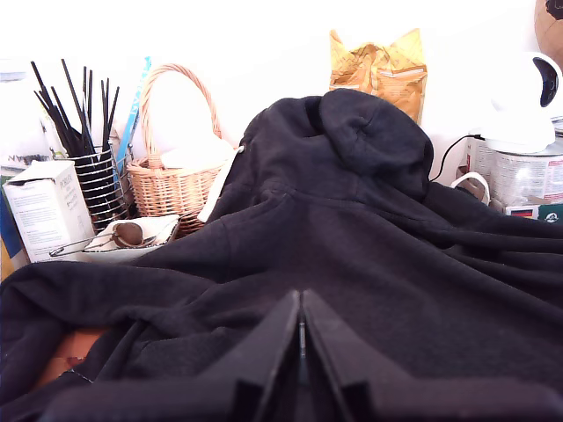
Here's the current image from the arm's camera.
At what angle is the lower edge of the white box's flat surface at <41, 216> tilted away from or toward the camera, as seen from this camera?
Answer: 23° away
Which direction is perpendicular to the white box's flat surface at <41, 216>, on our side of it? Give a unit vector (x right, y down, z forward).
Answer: x=0.12, y=0.36, z=-0.93
